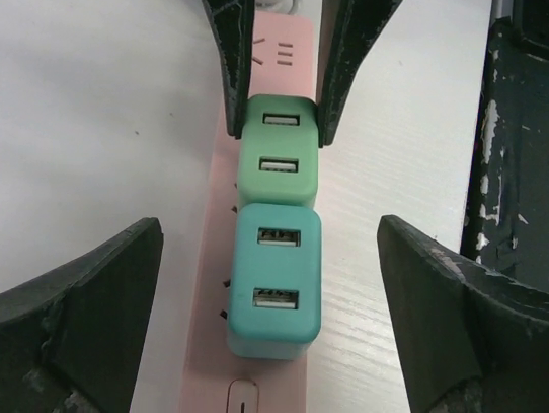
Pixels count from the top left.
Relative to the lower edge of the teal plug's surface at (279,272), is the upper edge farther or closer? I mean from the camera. Farther
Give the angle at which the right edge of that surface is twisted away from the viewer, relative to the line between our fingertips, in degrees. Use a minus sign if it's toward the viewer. 4
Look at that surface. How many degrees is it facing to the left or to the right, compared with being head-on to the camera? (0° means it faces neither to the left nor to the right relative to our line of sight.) 4 deg to the right
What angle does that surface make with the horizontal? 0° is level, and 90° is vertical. 3 deg
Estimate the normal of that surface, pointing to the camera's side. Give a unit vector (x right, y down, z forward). (0.06, -0.41, -0.91)
